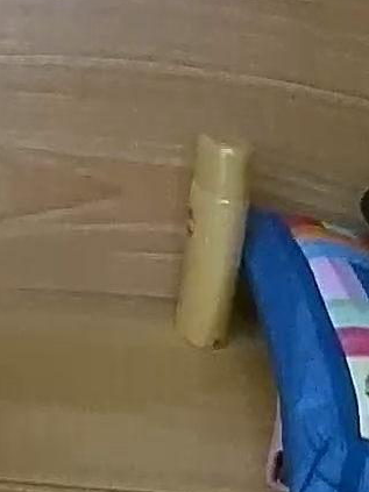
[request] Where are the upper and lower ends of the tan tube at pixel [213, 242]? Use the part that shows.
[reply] [223, 137] and [199, 346]
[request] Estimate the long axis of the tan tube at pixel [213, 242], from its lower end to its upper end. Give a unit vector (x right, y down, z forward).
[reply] [0.11, -0.92, -0.37]
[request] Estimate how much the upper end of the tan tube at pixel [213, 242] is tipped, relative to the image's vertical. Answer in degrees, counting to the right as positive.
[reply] 7
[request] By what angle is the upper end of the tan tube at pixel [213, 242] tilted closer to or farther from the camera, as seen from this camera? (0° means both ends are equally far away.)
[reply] 21° closer
